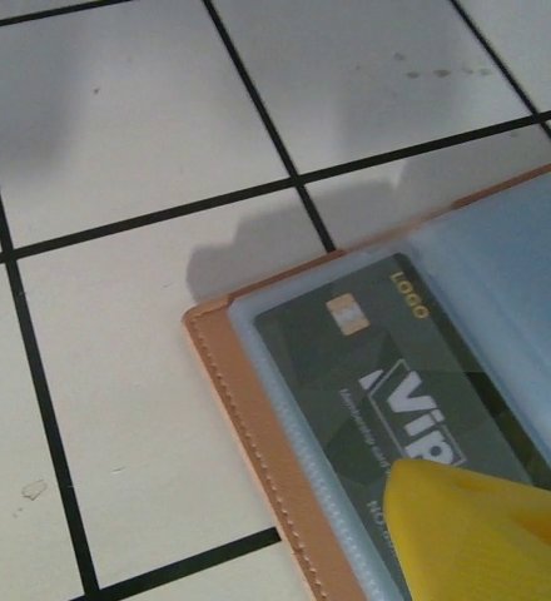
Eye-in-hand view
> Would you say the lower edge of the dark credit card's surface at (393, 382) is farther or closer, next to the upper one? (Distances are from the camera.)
Closer
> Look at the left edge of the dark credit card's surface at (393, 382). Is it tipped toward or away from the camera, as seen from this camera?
Toward
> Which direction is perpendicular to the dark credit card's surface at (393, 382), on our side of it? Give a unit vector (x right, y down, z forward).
[0.26, -0.38, -0.88]
